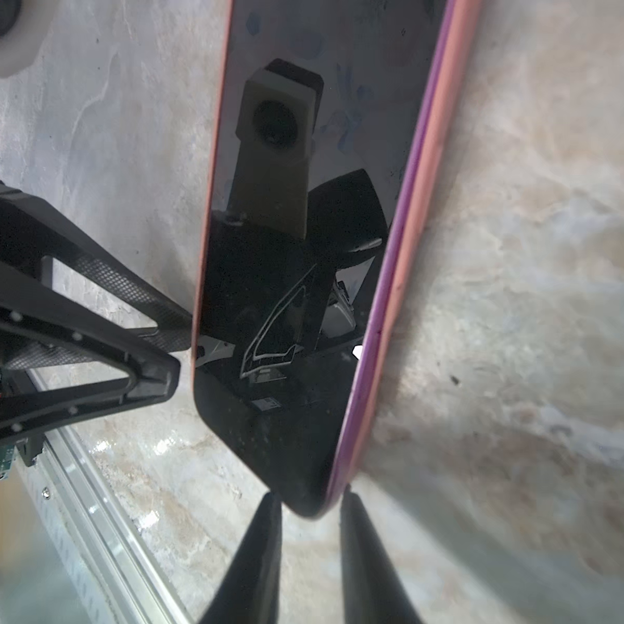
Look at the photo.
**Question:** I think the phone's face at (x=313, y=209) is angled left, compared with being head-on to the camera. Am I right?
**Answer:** yes

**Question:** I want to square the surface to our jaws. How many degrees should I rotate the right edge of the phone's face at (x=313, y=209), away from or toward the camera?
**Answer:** turn it away from the camera by 35 degrees

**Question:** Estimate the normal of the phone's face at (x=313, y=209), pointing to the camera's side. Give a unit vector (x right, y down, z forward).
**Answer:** [-0.56, 0.12, -0.82]

